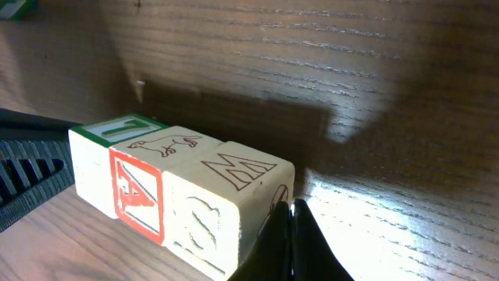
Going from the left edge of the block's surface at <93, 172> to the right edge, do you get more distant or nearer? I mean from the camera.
nearer
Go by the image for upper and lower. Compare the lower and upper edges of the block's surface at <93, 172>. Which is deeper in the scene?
lower
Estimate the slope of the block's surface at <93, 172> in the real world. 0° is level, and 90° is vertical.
5 deg
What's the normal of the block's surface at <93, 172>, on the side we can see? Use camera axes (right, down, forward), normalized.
x=-0.59, y=0.24, z=-0.77
